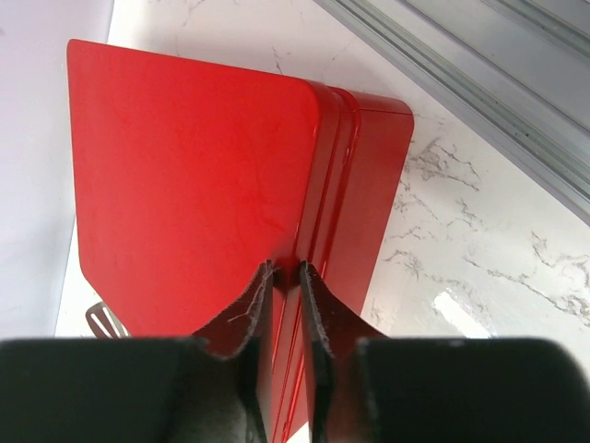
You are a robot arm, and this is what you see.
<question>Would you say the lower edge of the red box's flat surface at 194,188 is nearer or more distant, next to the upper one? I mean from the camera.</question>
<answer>More distant.</answer>
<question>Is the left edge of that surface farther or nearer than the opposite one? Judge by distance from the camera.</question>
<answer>Farther.</answer>
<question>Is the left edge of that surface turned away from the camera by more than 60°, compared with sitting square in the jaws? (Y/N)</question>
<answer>N</answer>
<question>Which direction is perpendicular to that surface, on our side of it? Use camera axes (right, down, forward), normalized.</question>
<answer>x=-0.66, y=0.16, z=-0.73</answer>
